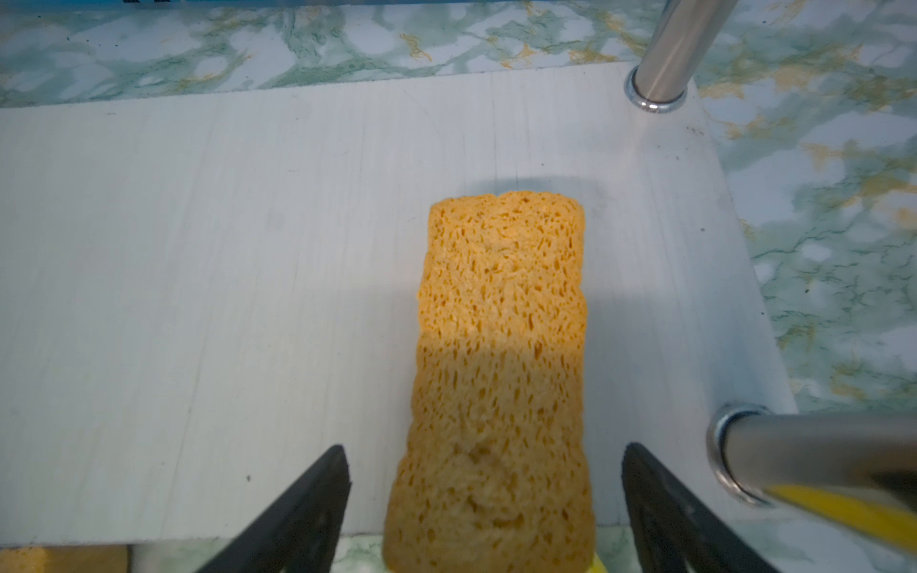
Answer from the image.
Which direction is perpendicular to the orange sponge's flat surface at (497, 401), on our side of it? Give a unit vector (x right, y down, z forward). x=-0.11, y=-0.29, z=-0.95
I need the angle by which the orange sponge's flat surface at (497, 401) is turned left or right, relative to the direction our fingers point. left by 4°
